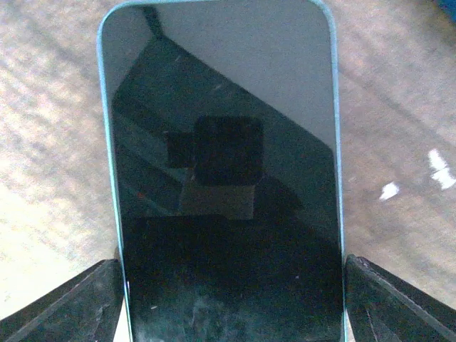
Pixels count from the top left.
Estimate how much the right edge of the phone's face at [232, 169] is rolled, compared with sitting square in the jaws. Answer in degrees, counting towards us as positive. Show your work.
Normal (right, down, forward): x=0.02, y=0.05, z=-1.00
Line between the fingertips: x=1.00, y=-0.01, z=-0.02
Result: -2
